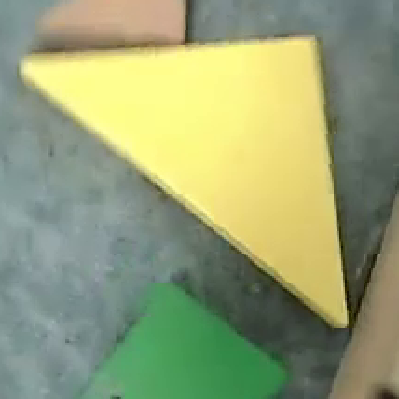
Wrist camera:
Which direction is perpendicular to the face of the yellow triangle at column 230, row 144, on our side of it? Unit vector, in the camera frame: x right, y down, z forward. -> [0.04, -0.16, -0.99]
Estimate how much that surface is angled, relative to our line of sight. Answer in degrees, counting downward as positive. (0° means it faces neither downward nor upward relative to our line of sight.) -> -13
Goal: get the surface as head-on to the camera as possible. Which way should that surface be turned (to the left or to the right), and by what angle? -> turn it 4 degrees left
